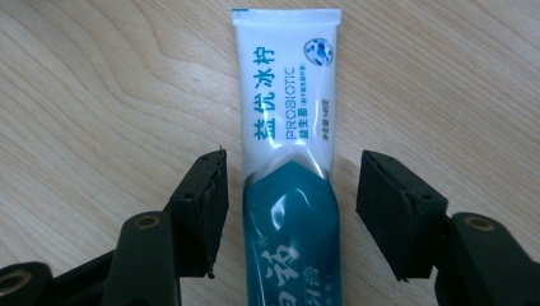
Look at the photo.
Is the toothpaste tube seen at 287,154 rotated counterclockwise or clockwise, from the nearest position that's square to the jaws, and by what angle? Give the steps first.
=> Ends: upper 282,6; lower 291,305
Axis, lower to upper (right, down, forward): (-0.02, -0.98, 0.21)
Fingers: (-0.01, -0.31, 0.95)
Result: 1 degree CCW
